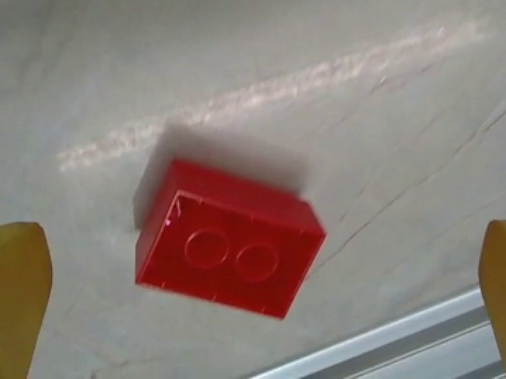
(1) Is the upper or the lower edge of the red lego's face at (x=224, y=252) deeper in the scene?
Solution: The lower edge
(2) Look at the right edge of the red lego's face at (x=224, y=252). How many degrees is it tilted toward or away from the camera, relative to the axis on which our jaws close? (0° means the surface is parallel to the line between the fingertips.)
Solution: Away from the camera by 13°
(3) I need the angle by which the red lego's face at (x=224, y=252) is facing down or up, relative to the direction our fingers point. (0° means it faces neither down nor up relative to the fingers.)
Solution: Up by 13°
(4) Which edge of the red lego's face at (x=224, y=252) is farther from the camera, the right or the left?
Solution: The right edge
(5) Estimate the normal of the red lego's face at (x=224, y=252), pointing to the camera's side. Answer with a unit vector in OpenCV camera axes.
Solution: (0.22, 0.46, -0.86)
